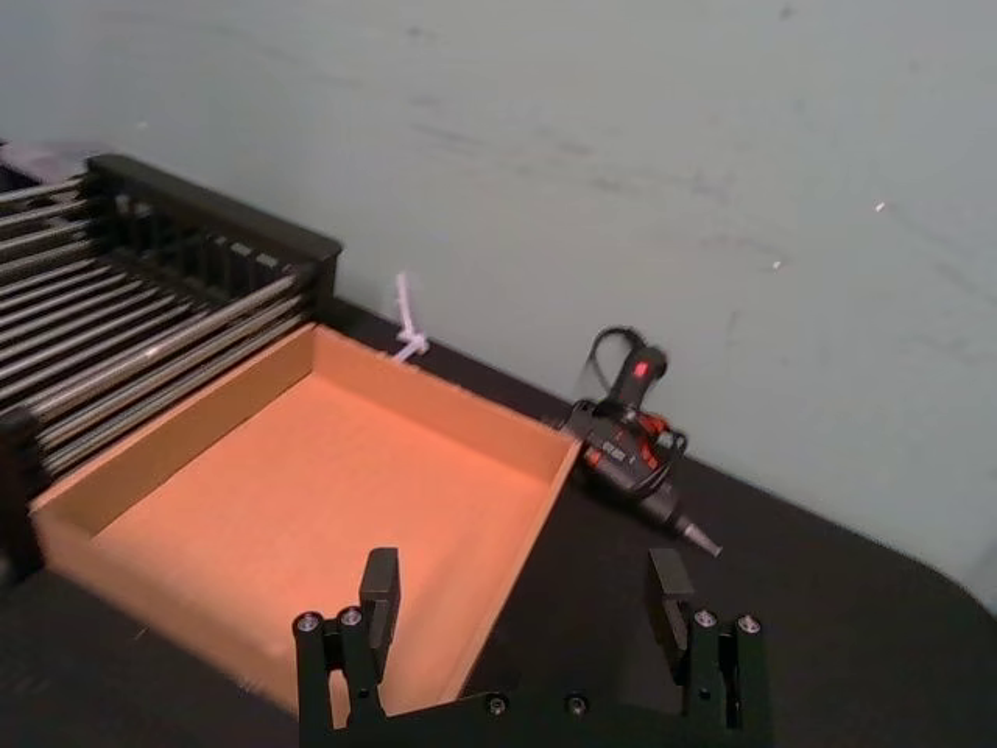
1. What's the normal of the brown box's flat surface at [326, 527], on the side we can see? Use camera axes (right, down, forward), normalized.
(0.21, -0.80, -0.56)
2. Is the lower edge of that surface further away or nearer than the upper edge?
nearer
